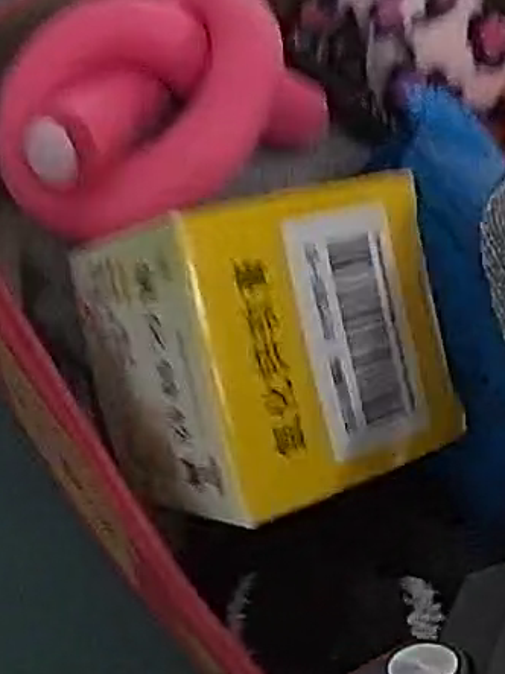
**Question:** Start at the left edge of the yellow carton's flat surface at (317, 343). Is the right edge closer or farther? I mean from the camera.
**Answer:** farther

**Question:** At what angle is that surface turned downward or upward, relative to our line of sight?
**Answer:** upward by 5°

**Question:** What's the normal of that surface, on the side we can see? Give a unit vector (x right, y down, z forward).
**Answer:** (0.50, -0.08, -0.86)

